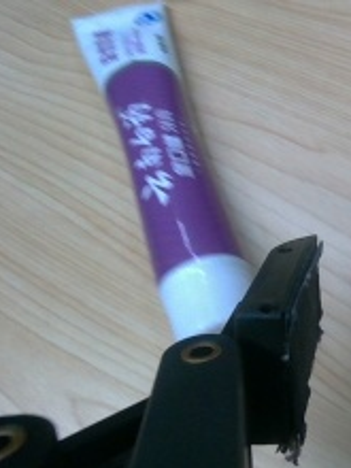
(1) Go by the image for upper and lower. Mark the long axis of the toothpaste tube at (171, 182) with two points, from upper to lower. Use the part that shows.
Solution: (112, 9) and (222, 329)
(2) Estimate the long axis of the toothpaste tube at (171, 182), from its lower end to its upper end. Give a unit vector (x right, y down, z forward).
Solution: (-0.22, -0.74, 0.64)
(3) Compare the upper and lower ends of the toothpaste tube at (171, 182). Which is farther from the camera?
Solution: the upper end
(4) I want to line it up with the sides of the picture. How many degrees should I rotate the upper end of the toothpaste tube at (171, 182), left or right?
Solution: turn it right by 19 degrees
